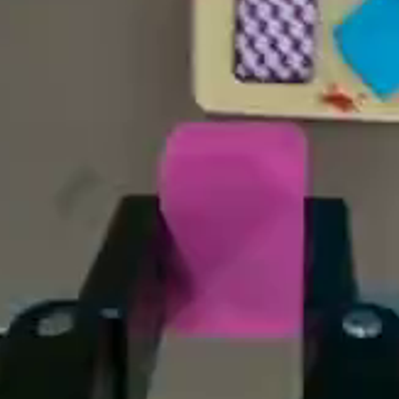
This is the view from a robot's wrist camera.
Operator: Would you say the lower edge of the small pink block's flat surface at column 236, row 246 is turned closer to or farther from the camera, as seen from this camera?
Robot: Farther from the camera.
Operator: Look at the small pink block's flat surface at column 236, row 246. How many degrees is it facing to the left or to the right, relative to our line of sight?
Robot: 4° to the left.
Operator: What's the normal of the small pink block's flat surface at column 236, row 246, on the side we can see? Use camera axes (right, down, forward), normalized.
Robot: [-0.09, 0.41, -0.91]
